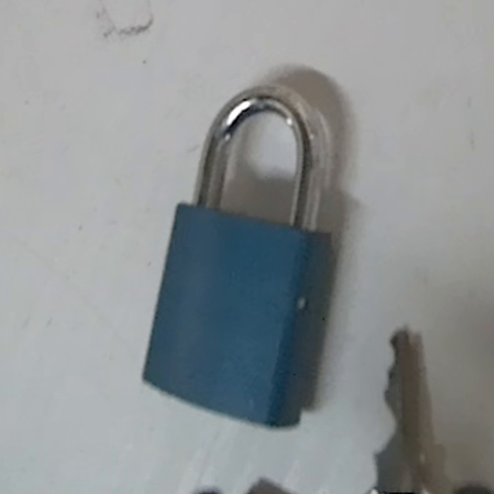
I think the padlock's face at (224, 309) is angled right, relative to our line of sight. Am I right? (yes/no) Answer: no
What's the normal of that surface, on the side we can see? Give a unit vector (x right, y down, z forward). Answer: x=-0.52, y=-0.04, z=-0.86
